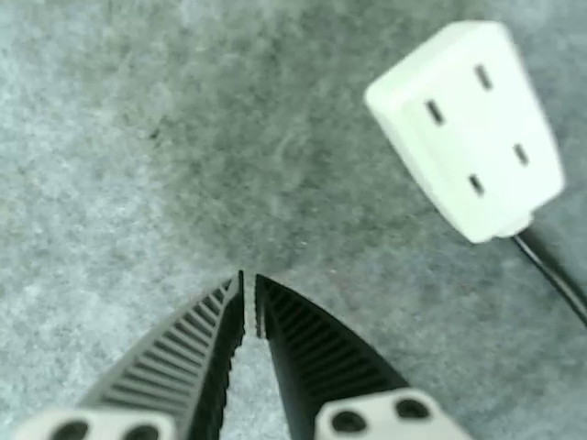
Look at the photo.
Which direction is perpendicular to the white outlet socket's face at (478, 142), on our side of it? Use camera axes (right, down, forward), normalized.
(0.10, 0.43, -0.90)
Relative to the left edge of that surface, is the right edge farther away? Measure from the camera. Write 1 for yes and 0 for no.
1
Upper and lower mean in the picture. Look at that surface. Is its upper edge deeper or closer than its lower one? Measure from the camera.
Closer.
